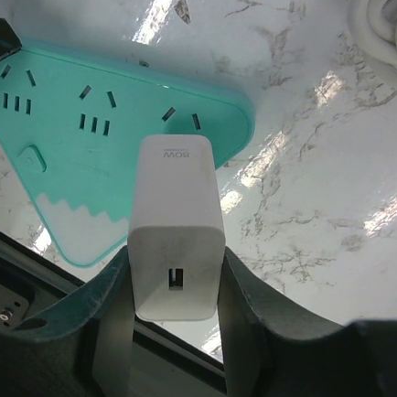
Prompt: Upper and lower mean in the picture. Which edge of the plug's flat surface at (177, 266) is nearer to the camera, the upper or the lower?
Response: upper

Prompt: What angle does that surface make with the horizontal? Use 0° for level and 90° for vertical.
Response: 13 degrees

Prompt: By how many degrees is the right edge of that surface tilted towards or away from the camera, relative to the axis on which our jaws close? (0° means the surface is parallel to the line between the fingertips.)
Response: towards by 1 degree

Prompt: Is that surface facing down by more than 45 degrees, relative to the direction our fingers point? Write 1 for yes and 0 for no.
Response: 0

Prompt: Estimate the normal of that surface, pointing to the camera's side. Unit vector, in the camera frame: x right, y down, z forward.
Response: (0.04, 0.46, -0.89)

